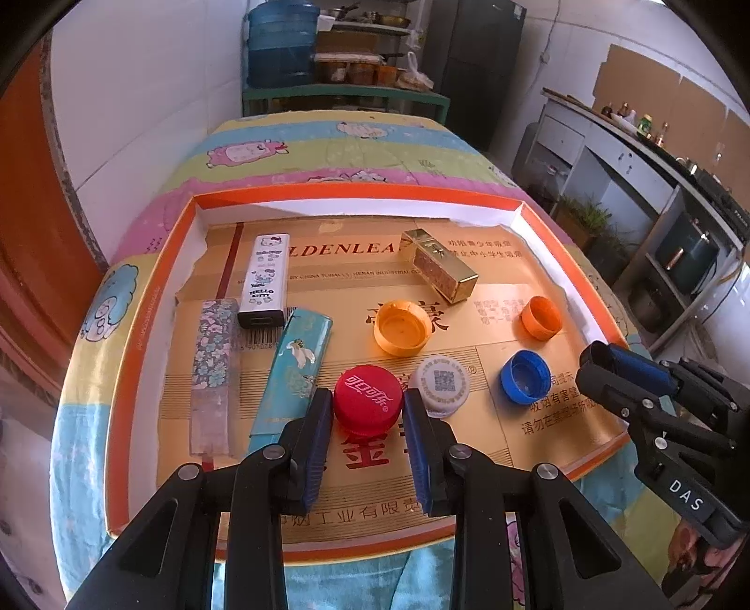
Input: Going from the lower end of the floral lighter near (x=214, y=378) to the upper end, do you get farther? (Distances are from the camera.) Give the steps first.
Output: Ends: upper (x=225, y=297); lower (x=211, y=459)
Axis, lower to upper (right, down, forward): x=-0.16, y=-0.80, z=0.58
Result: Yes
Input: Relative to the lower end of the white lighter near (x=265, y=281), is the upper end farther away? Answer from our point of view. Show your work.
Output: Ends: upper (x=275, y=231); lower (x=258, y=330)
Axis, lower to upper (right, down, forward): x=-0.16, y=-0.72, z=0.68
Result: Yes
